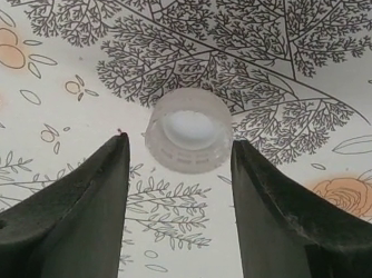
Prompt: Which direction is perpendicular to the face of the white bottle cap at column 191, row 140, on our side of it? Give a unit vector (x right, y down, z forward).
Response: (-0.05, 0.48, -0.88)

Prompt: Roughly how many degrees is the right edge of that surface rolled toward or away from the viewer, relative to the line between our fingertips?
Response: Toward by 3 deg

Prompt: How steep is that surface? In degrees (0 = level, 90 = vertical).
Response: 12 deg

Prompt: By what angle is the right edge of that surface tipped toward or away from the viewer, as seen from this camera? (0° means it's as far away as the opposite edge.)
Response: Toward by 2 deg

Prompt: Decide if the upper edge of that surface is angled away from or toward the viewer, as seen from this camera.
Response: Toward

